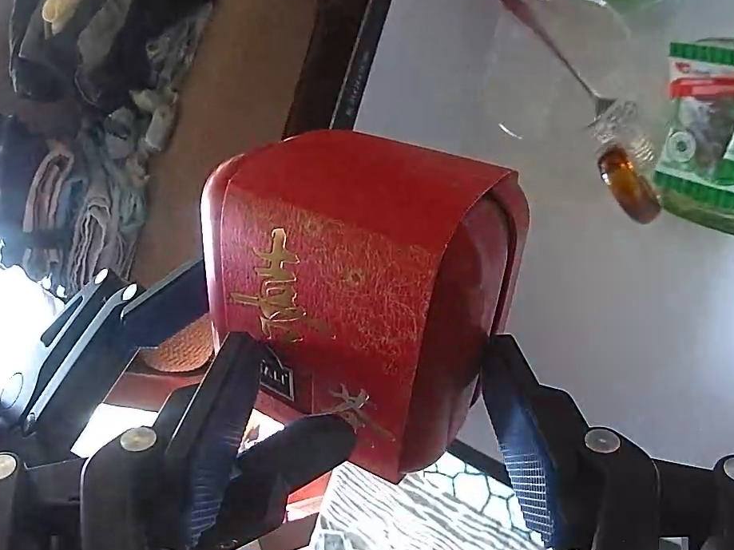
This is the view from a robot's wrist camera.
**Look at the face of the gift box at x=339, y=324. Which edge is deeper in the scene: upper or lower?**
lower

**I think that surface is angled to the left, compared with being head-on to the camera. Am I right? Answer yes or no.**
yes

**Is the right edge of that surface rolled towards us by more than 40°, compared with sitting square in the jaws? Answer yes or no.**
no

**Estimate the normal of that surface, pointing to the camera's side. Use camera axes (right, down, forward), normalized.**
x=-0.48, y=0.31, z=-0.82

